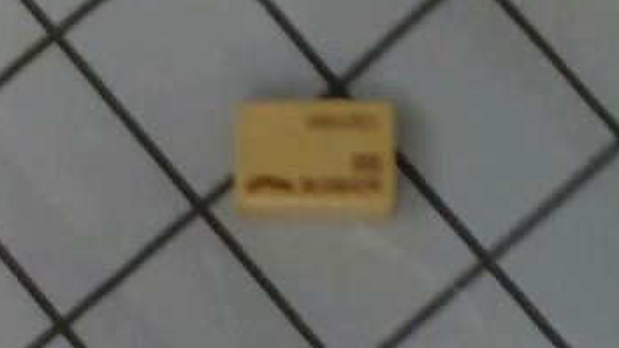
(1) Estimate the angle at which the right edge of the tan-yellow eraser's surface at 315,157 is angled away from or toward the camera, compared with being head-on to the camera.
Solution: 6° away
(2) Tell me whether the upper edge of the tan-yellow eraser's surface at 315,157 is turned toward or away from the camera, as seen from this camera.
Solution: away
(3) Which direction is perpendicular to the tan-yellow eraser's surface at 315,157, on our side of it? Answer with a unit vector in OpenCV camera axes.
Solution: x=0.10, y=-0.22, z=-0.97
